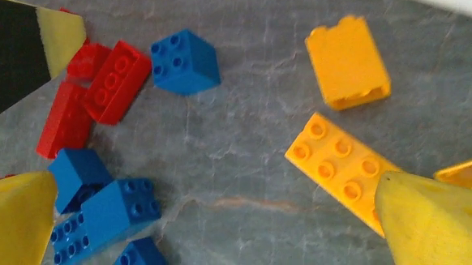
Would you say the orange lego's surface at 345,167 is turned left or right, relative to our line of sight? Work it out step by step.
Normal (right, down, forward): [-0.45, -0.09, -0.89]
Result: Left.
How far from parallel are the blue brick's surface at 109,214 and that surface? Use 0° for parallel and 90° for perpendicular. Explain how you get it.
Normal (right, down, forward): [-0.41, -0.07, -0.91]
Other normal: [-0.45, -0.09, -0.89]
Result: 3°.
